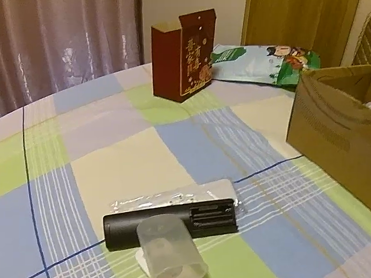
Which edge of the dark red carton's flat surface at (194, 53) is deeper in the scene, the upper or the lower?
Lower
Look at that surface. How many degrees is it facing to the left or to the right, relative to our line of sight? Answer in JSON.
{"direction": "right", "degrees": 55}
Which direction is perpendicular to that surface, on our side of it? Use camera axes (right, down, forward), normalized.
[0.80, 0.31, -0.51]
